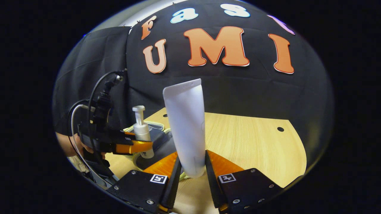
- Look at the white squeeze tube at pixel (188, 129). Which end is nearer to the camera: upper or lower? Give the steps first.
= Ends: upper (183, 79); lower (194, 178)
Axis, lower to upper (right, down, forward): (-0.08, -0.96, -0.25)
Result: upper
